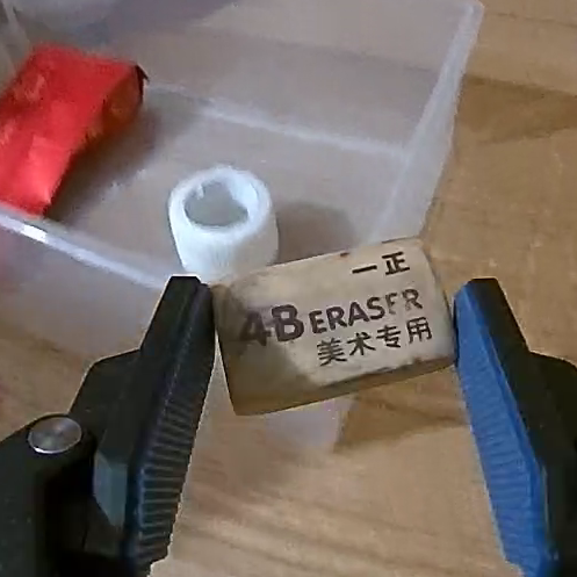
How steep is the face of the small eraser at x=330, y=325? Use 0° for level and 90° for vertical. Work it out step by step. Normal (right, down, forward): [-0.02, -0.32, -0.95]
Up: [-0.07, -0.62, -0.78]
Result: 20°
